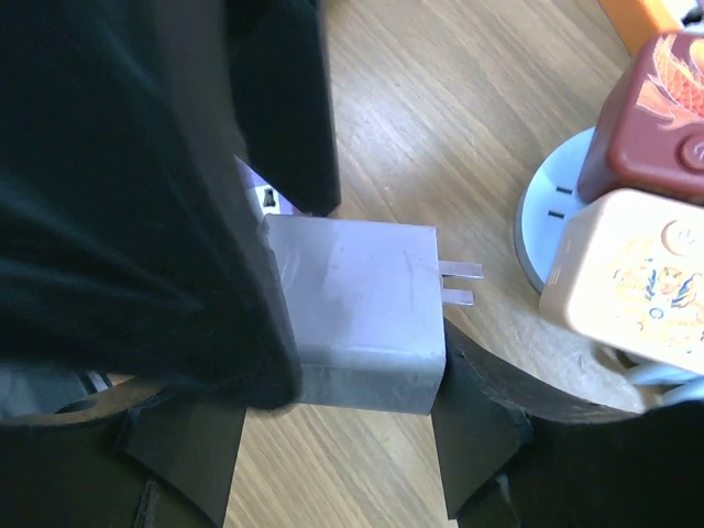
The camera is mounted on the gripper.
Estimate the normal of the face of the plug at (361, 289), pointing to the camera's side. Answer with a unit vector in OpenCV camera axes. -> (0.05, -0.70, -0.71)
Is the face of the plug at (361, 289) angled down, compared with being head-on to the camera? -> no
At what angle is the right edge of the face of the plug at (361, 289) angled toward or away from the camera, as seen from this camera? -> away by 5°
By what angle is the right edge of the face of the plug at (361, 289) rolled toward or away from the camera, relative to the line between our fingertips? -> away by 4°
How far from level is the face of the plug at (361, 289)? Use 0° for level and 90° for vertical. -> 43°
